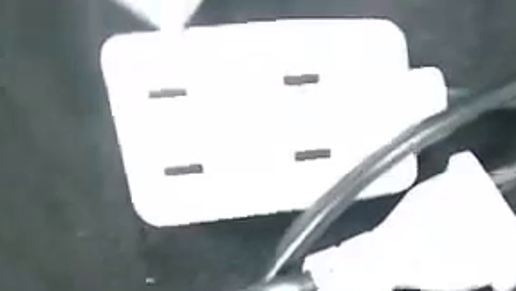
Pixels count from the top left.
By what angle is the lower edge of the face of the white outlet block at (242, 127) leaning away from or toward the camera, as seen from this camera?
3° toward
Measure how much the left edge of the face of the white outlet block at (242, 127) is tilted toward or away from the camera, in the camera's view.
3° away
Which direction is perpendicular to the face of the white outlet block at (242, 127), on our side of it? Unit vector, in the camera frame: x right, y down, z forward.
x=-0.04, y=-0.04, z=-1.00
